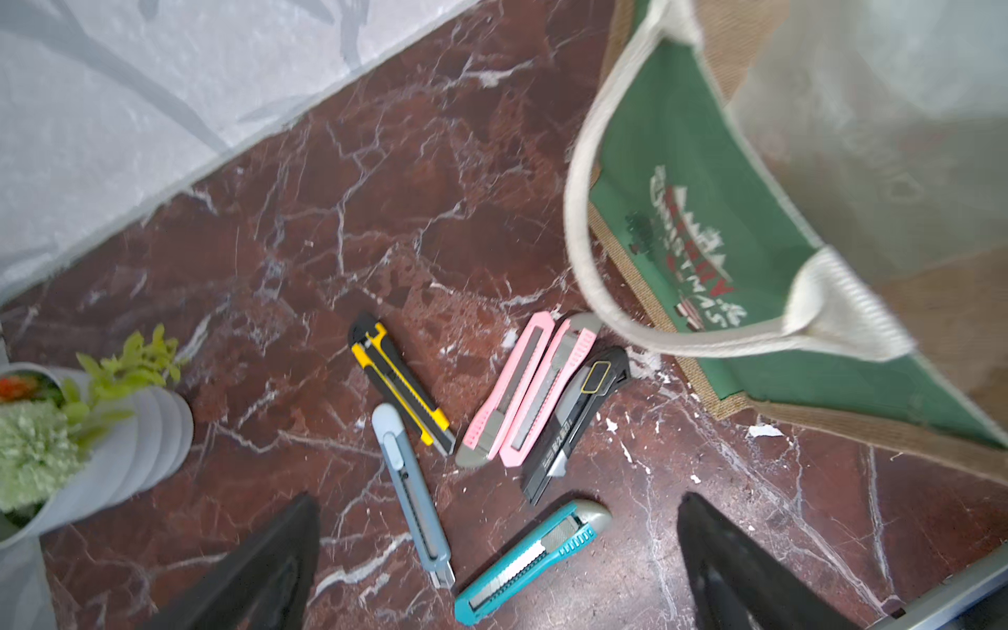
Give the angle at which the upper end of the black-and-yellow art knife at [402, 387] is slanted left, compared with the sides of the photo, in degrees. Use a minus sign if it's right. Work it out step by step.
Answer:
Ends: upper [351, 320]; lower [452, 452]
Result: 37
